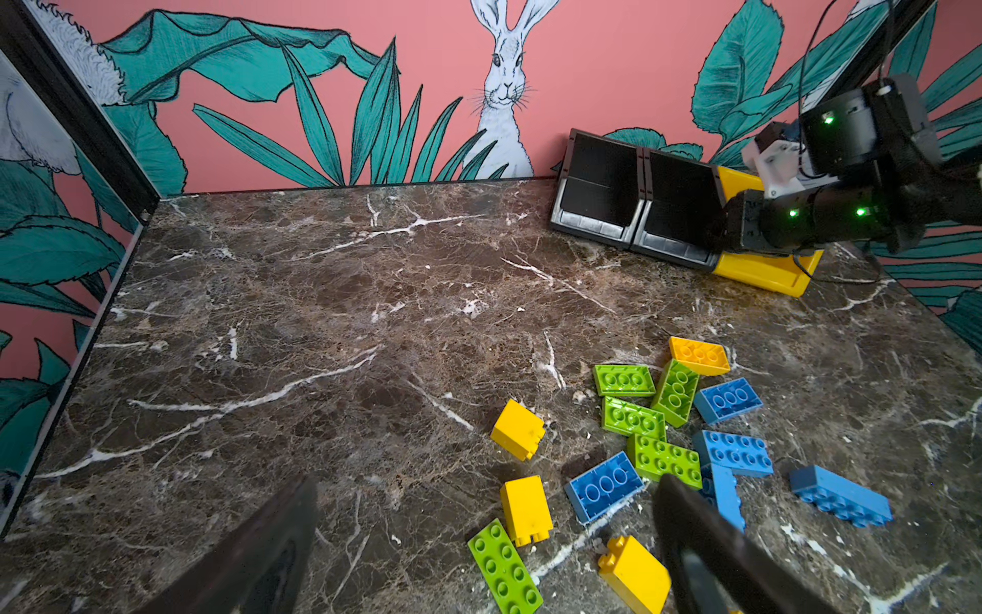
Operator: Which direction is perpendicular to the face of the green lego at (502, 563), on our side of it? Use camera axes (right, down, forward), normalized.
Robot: x=0.13, y=-0.60, z=-0.79
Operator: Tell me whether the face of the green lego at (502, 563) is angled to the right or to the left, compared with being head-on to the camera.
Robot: To the right.
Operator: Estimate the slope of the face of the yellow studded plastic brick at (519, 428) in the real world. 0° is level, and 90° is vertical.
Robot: 1°.
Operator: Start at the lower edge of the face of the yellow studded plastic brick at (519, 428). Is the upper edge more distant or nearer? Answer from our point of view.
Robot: More distant.
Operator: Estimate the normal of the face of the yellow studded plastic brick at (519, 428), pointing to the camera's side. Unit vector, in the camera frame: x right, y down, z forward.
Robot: x=0.15, y=-0.59, z=-0.79
